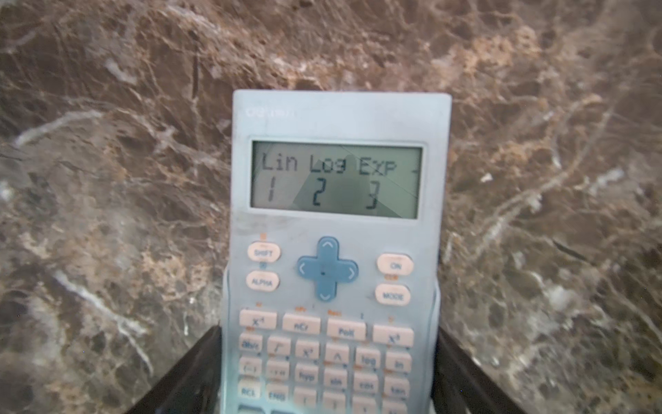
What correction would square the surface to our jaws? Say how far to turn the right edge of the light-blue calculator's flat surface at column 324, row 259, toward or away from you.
turn it 6 deg away from me
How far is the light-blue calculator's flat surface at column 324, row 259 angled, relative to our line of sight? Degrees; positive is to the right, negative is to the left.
-5
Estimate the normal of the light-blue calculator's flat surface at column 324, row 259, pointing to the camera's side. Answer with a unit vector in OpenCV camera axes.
x=-0.06, y=0.06, z=-1.00
